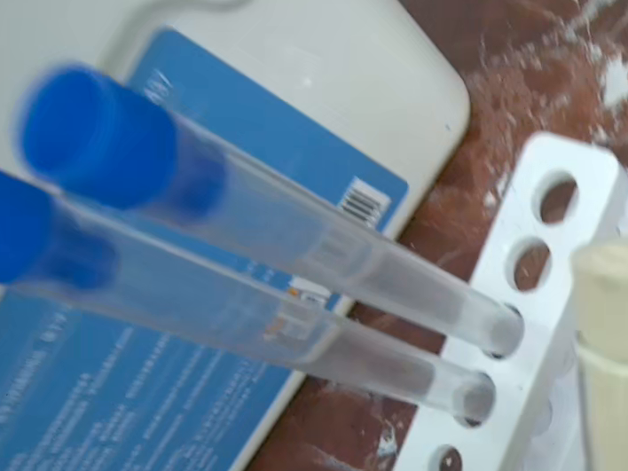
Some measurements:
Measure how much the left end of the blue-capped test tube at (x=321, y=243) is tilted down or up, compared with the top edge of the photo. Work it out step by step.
Ends: left (x=27, y=102); right (x=520, y=338)
Result: up by 26 degrees
